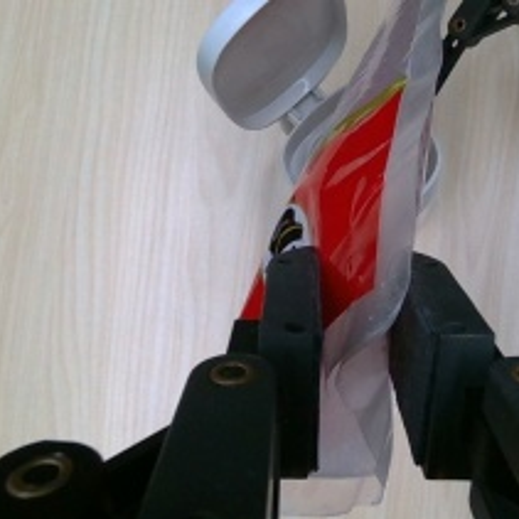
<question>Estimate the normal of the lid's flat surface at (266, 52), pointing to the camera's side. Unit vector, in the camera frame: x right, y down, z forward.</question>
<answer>(0.62, 0.71, -0.33)</answer>
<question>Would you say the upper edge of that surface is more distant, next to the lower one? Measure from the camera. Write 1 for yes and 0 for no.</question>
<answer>0</answer>
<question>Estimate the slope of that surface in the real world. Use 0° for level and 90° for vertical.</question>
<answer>87 degrees</answer>
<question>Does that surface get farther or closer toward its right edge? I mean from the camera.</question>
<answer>farther</answer>
